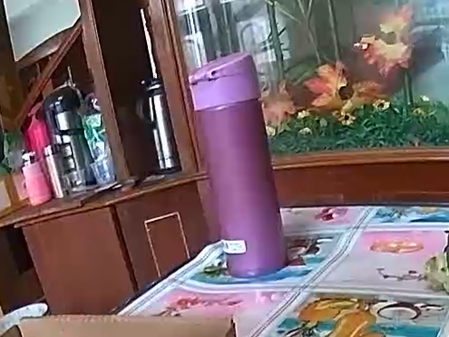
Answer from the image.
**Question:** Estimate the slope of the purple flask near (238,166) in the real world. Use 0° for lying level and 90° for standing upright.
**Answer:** 89°

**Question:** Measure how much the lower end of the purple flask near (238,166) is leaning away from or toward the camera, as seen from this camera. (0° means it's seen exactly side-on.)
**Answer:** Away from the camera by 7°

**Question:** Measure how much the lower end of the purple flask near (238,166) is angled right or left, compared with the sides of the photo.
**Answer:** Right by 12°

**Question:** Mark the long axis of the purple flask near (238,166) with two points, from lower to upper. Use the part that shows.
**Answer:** (261,275) and (216,57)

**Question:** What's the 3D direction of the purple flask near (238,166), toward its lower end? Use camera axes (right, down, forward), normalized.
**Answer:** x=0.22, y=0.97, z=0.11

